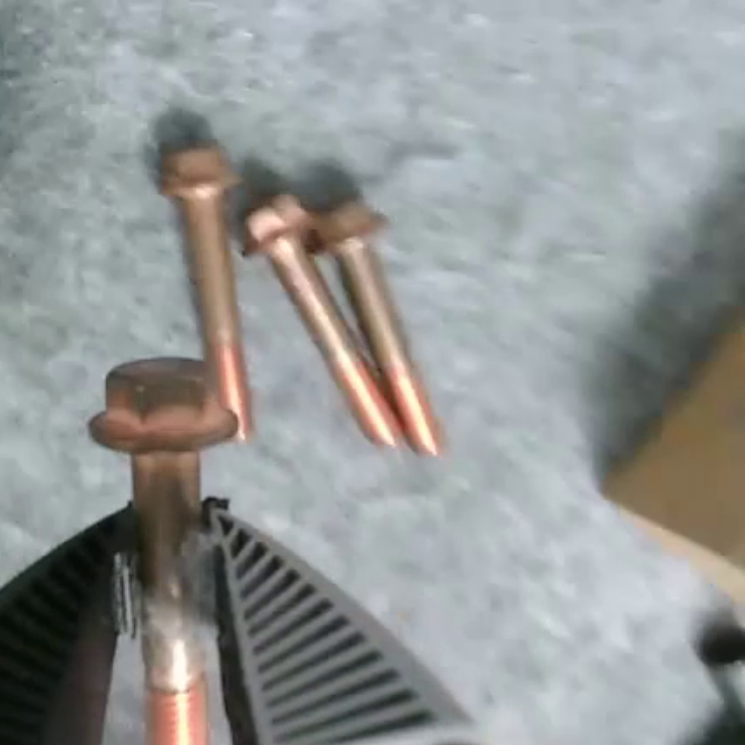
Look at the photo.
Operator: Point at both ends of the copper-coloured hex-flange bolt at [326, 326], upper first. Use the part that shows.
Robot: [264, 204] and [389, 447]
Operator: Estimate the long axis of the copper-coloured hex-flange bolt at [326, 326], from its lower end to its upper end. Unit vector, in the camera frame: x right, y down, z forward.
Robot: (-0.40, -0.81, -0.42)
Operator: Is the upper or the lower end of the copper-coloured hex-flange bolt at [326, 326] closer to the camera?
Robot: Upper
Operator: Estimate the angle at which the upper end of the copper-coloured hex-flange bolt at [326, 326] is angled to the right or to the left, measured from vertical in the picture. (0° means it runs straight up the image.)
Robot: 27 degrees left
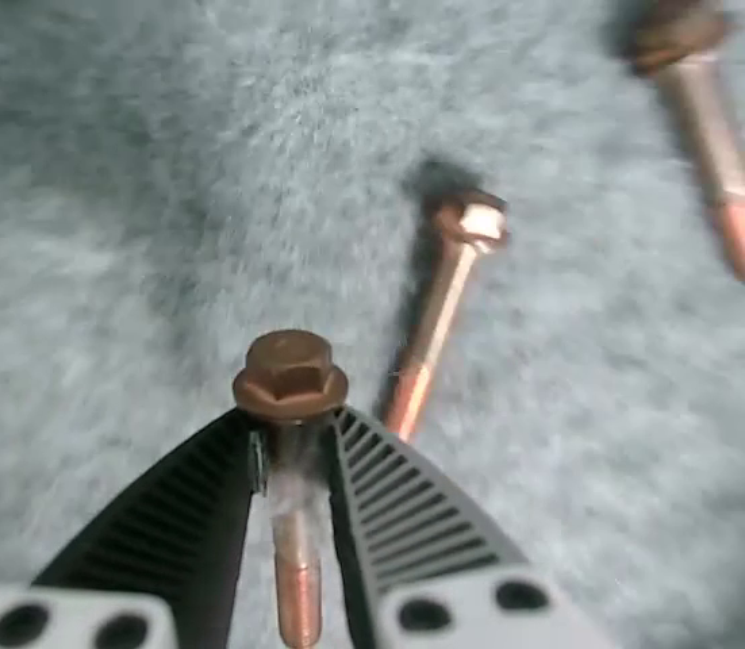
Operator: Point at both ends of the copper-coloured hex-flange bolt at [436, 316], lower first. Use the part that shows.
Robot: [395, 437] and [479, 191]
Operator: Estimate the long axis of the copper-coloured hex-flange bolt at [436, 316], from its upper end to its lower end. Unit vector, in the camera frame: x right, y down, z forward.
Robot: (-0.23, 0.84, 0.48)
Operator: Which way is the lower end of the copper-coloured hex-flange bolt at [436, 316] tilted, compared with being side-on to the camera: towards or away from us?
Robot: Away
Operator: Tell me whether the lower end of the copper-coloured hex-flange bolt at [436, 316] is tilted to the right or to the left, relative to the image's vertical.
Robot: Left
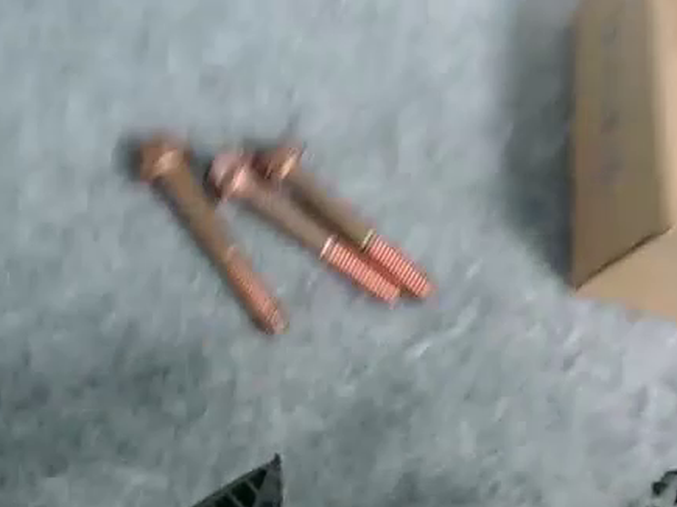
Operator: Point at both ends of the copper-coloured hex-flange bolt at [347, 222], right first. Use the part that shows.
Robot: [429, 294] and [263, 147]
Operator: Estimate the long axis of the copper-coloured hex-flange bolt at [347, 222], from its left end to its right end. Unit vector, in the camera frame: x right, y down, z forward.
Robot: (0.76, 0.65, -0.04)
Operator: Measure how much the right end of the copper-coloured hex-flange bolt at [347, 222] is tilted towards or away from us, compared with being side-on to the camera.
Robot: 3 degrees towards
